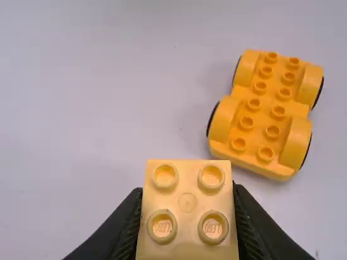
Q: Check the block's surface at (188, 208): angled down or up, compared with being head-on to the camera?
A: Up
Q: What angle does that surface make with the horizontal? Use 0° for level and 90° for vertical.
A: 6 deg
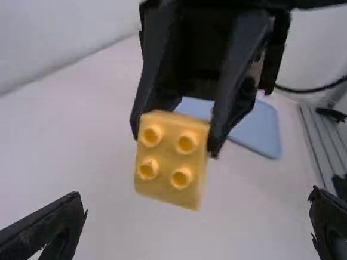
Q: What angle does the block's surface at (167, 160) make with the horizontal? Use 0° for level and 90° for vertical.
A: 73 deg
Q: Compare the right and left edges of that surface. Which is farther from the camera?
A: The left edge
